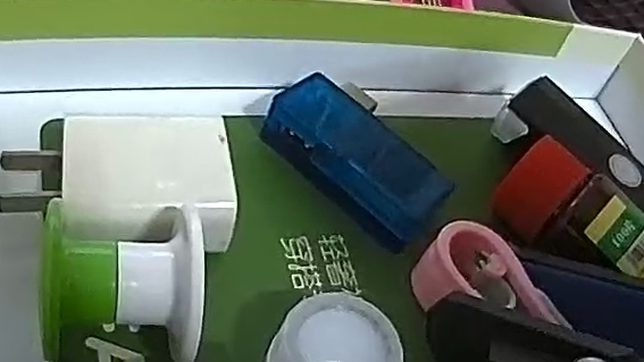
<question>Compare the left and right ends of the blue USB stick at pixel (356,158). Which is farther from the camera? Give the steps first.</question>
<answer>Ends: left (279,88); right (431,230)
Axis, right to left (right, down, forward): x=-0.70, y=-0.67, z=0.25
Result: left</answer>
